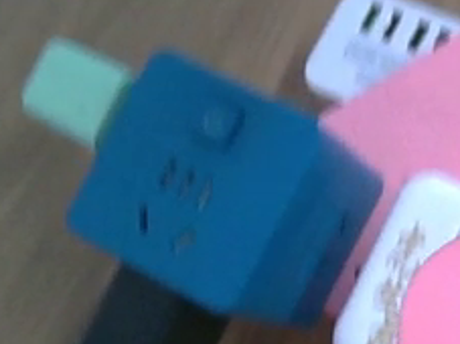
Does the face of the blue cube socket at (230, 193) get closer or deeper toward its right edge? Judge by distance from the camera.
closer
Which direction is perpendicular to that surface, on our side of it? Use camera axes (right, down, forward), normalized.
[-0.44, -0.26, -0.86]
